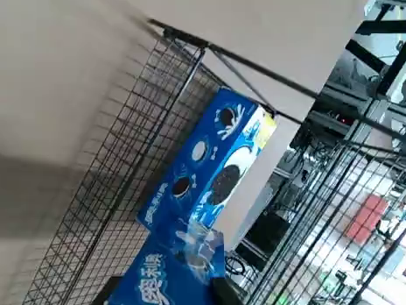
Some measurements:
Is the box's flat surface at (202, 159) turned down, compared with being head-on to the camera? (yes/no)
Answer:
no
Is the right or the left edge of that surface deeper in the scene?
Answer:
left
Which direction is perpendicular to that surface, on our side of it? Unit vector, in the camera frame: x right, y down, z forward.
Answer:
(-0.46, -0.27, -0.85)
